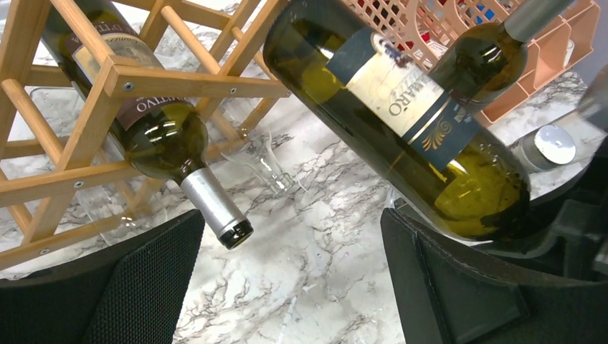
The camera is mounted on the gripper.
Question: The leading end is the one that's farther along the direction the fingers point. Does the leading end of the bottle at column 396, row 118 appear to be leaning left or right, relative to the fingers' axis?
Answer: Left.

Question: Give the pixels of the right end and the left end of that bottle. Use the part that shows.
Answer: column 520, row 233 and column 280, row 13

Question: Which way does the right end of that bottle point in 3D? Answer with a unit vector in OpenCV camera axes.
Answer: [0.71, 0.69, -0.11]

